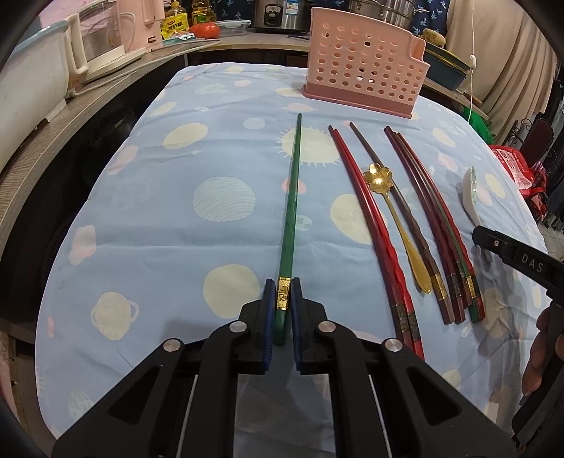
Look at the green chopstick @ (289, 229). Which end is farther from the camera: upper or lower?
Upper
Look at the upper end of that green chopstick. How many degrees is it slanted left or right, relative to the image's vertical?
5° right
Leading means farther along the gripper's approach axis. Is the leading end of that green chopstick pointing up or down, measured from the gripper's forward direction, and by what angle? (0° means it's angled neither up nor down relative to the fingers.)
40° up
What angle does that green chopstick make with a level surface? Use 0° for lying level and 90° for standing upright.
1°
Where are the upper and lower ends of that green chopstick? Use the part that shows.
(299, 113) and (277, 345)
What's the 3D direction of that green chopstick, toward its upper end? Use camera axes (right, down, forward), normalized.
[0.10, -0.82, 0.56]
